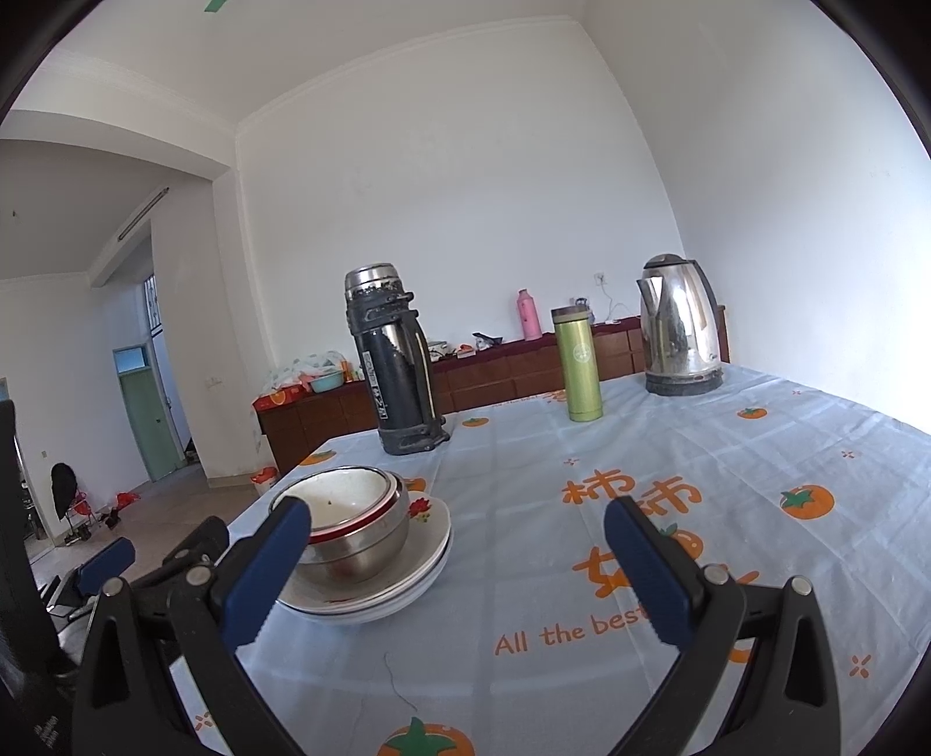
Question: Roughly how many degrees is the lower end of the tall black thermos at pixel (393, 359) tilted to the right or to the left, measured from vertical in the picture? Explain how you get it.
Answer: Ends: lower (417, 454); upper (371, 264)
Result: Right by 14 degrees

